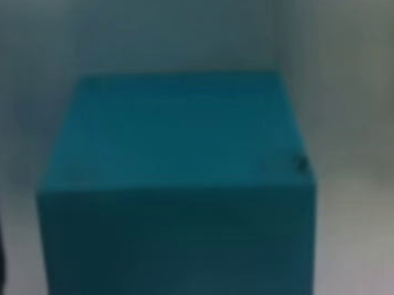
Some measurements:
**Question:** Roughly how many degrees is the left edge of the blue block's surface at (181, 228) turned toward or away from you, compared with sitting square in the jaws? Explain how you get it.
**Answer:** Normal (right, down, forward): (0.01, 0.47, -0.88)
Line between the fingertips: (1.00, -0.01, 0.01)
Result: 0 deg

